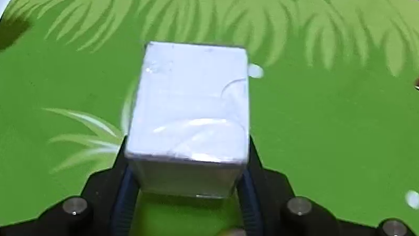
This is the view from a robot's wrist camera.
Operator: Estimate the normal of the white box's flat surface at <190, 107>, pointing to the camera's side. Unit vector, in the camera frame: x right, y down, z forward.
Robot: (0.05, -0.46, -0.89)
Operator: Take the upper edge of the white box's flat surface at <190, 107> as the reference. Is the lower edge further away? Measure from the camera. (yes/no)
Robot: no
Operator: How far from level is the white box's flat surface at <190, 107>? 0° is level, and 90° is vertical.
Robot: 5 degrees
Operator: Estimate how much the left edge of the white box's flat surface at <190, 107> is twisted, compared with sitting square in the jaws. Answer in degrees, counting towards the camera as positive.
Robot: 0
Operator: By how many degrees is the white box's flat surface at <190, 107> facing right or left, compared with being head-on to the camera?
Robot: 0 degrees
